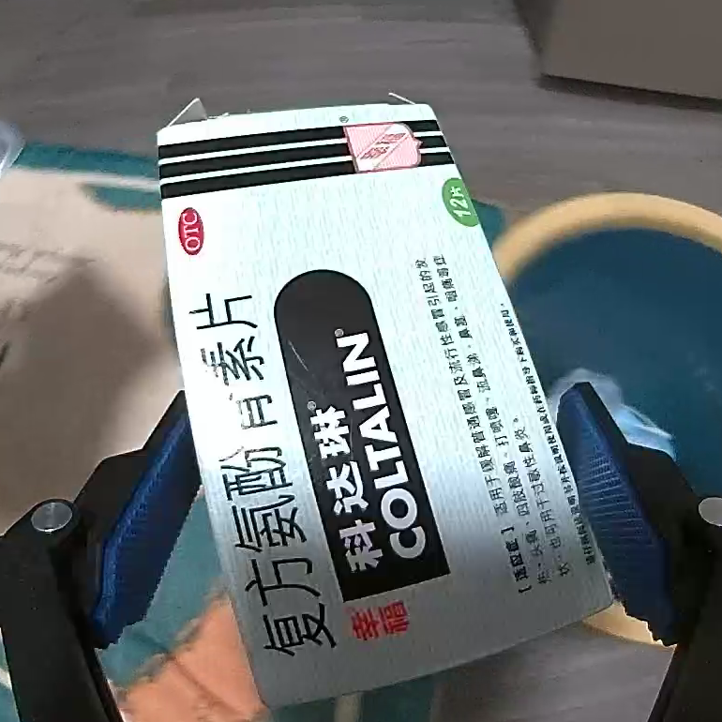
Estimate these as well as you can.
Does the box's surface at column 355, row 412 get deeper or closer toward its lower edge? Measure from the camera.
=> closer
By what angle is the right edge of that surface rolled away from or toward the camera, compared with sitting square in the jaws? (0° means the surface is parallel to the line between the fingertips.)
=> away from the camera by 9 deg
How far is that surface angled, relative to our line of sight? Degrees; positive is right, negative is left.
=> 6
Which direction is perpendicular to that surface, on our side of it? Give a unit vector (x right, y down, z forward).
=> [0.11, -0.28, -0.95]
